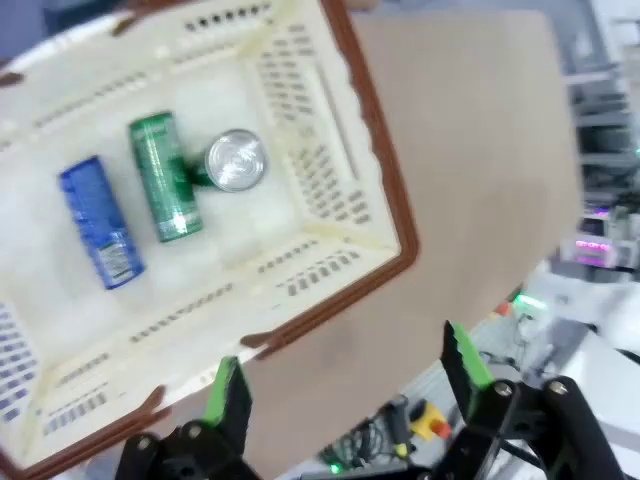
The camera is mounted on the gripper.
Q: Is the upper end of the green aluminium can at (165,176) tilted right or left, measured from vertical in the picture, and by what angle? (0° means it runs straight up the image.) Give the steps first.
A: Ends: upper (152,114); lower (181,237)
Result: Left by 14 degrees.
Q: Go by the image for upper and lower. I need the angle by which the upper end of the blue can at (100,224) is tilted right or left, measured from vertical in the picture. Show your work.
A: Ends: upper (76,164); lower (127,281)
Result: Left by 24 degrees.
